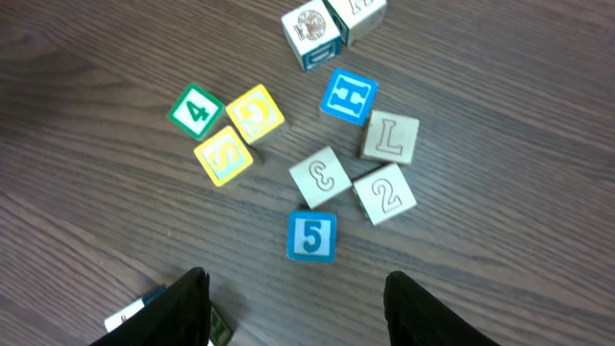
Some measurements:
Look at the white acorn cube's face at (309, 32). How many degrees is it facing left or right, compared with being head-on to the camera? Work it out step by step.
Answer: Normal (right, down, forward): [-0.08, -0.05, -1.00]
Result: left by 5 degrees
